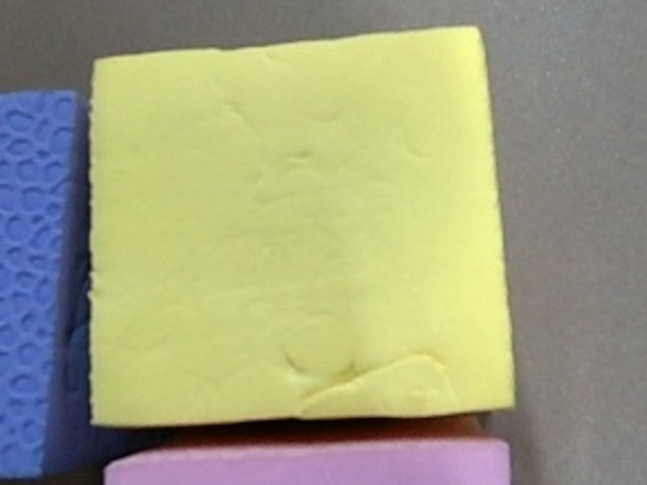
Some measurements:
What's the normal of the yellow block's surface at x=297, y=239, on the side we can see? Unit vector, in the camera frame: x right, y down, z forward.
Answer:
[-0.11, -0.18, -0.98]
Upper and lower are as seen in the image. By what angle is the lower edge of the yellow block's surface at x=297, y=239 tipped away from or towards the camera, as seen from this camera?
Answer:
towards the camera by 11°
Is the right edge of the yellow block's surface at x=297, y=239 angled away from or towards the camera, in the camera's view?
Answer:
towards the camera
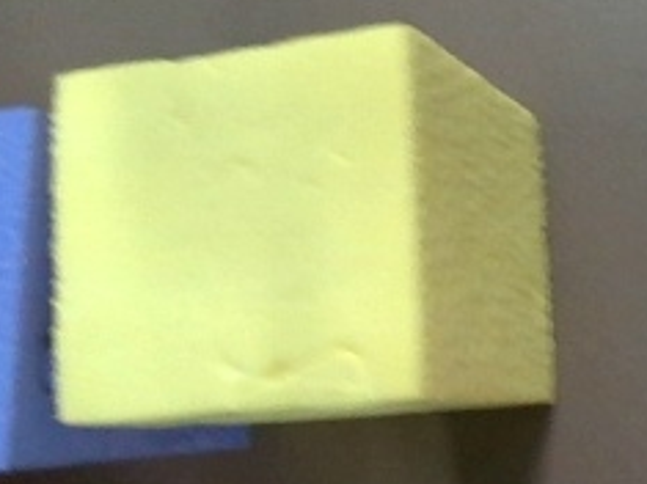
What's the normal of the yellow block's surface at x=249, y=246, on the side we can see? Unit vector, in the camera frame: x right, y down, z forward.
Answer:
[-0.49, -0.16, -0.86]
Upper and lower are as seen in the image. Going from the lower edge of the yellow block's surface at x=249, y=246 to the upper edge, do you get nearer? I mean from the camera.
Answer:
no
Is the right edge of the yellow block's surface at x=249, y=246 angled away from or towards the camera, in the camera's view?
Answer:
towards the camera
